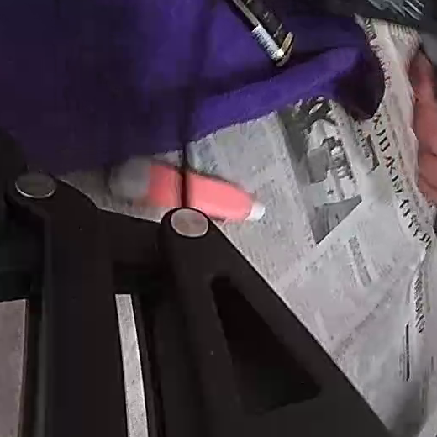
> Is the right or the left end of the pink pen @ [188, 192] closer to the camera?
left
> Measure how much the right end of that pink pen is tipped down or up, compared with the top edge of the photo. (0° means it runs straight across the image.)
13° down
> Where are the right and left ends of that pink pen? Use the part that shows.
[266, 208] and [111, 173]
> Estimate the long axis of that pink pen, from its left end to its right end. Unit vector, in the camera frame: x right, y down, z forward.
(0.72, 0.18, 0.68)
